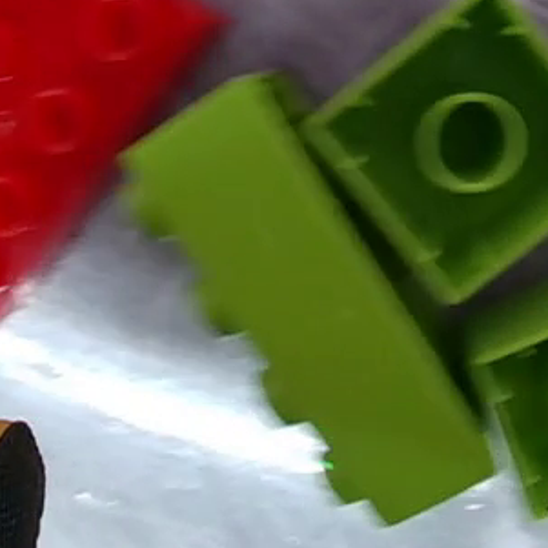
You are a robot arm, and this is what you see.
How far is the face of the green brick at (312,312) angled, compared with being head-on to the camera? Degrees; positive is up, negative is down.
-20
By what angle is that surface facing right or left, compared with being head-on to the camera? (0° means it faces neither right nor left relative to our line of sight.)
left by 6 deg
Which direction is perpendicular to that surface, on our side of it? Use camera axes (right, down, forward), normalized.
(-0.15, 0.30, -0.94)
